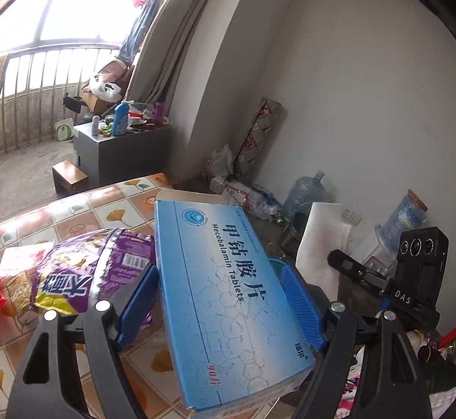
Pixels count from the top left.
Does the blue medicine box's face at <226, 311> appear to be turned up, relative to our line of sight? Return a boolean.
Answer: True
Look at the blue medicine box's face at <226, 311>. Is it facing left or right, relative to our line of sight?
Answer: Right.
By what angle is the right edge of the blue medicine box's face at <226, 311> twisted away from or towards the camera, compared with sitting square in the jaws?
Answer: 11° away.
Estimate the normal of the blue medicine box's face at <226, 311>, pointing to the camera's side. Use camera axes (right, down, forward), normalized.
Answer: (0.24, -0.79, -0.56)
